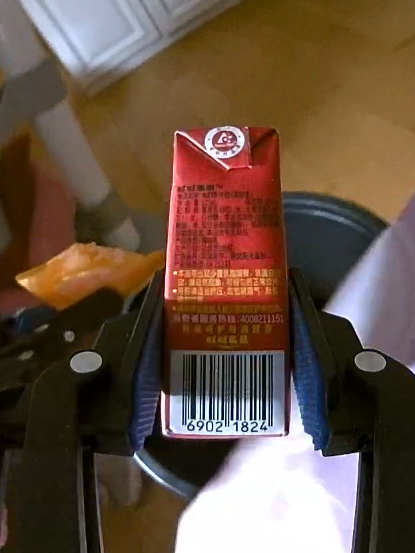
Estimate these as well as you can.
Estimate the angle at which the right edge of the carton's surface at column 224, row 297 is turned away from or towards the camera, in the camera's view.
1° towards

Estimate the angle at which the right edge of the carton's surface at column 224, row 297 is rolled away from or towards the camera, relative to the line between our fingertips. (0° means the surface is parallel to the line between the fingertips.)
2° towards

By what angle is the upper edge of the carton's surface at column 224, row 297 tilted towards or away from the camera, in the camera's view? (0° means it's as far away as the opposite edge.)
9° away

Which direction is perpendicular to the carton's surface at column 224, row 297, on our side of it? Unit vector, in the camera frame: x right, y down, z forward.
x=-0.06, y=-0.21, z=-0.98

